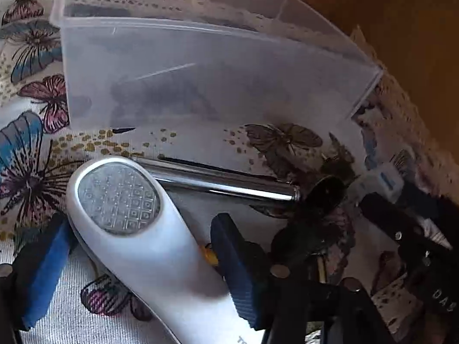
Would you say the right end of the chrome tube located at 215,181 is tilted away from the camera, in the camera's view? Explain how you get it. Ends: right 302,197; left 129,163
Axis, left to right (right, down, forward): (0.92, 0.19, 0.33)
Result: Yep.
